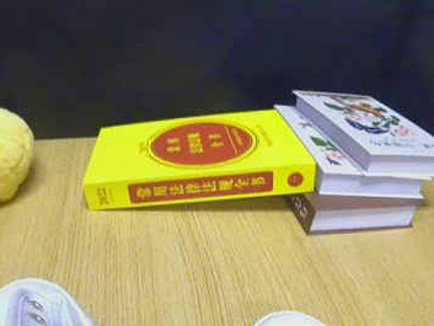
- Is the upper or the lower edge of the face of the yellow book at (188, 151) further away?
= Upper
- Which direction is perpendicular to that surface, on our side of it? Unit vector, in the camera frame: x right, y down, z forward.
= [-0.06, -0.87, -0.49]
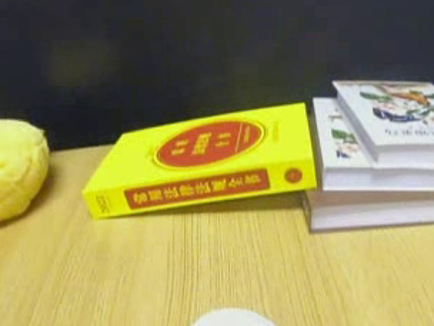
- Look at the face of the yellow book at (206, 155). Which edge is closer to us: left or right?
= Right
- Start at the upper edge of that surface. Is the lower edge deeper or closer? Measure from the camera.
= Closer
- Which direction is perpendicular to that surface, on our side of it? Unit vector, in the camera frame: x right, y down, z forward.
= [-0.23, -0.86, -0.45]
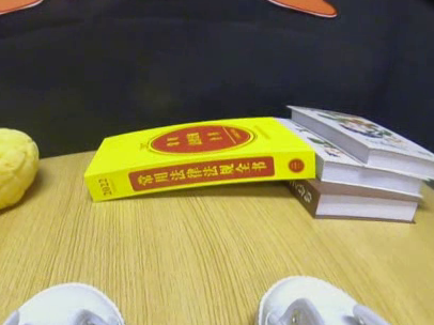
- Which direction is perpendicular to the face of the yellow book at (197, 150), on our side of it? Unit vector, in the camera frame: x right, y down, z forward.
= [-0.12, -0.91, -0.39]
